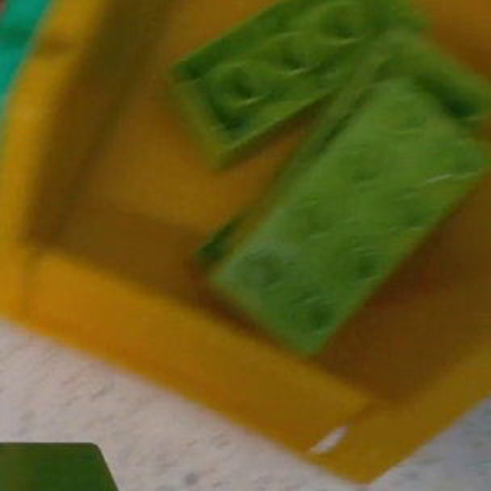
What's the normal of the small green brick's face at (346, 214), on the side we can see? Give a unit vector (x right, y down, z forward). [0.26, -0.15, -0.95]
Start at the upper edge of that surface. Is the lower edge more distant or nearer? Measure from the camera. nearer
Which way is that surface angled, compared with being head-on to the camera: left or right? right
